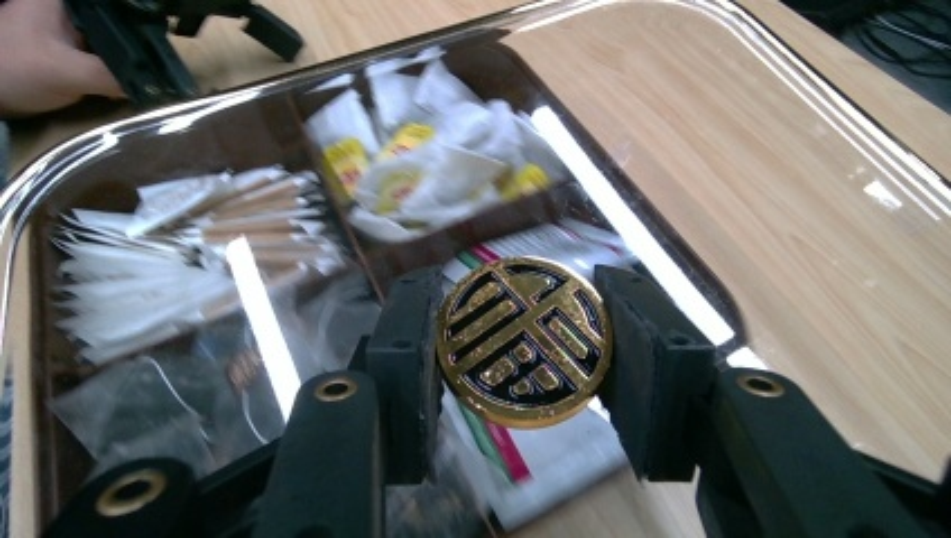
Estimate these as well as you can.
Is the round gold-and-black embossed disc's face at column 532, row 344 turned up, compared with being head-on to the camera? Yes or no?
yes

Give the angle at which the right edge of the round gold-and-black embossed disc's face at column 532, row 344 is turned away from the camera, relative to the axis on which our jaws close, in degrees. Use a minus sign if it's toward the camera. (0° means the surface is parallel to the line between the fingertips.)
-3

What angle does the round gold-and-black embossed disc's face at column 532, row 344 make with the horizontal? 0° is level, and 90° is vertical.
4°

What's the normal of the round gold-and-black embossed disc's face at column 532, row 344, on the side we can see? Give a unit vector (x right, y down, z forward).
x=-0.05, y=-0.53, z=-0.85

